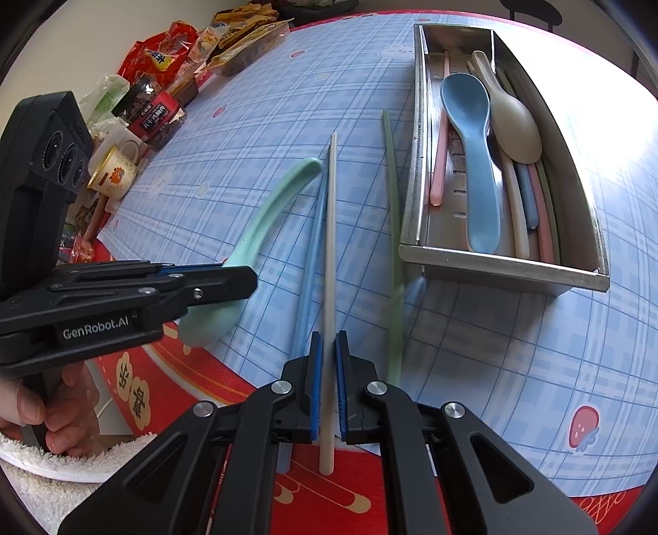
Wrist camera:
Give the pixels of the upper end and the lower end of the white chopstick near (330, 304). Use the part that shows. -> (332, 132) and (326, 475)
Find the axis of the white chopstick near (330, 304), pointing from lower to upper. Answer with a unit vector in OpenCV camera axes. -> x=0.02, y=-0.93, z=0.37
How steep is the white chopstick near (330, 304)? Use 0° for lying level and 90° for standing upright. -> 1°
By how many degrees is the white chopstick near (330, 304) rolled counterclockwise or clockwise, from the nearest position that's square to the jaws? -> CW by 1°
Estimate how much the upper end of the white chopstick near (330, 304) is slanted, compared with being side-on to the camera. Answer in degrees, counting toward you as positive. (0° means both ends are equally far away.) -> -23
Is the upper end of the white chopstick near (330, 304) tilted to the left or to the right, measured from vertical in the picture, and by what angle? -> right by 1°
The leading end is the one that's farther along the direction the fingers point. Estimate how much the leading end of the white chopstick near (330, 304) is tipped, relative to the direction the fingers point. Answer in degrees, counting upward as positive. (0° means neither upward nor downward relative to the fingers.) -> 55
